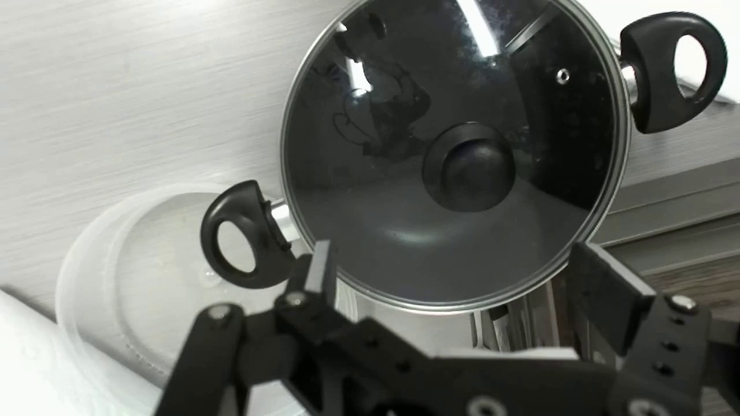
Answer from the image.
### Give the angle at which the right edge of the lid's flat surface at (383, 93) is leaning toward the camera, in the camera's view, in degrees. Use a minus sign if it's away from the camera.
-6

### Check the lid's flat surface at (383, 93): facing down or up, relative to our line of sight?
down

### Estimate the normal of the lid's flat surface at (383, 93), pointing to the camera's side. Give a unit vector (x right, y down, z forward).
(0.07, 0.39, -0.92)

